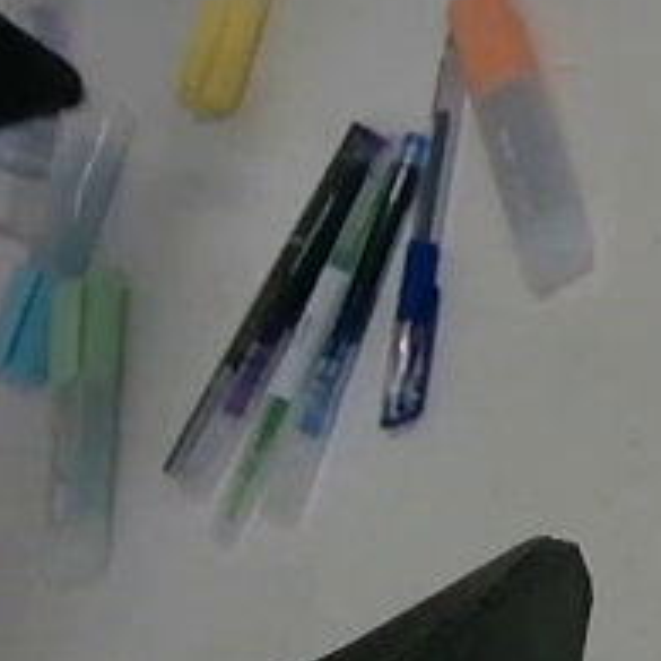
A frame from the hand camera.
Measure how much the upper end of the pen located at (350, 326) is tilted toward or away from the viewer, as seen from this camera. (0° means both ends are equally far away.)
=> 3° away from the viewer
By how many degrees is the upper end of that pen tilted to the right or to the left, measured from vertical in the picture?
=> 21° to the right
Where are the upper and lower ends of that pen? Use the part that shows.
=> (423, 135) and (276, 522)
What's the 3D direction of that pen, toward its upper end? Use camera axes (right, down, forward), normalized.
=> x=0.34, y=-0.94, z=0.05
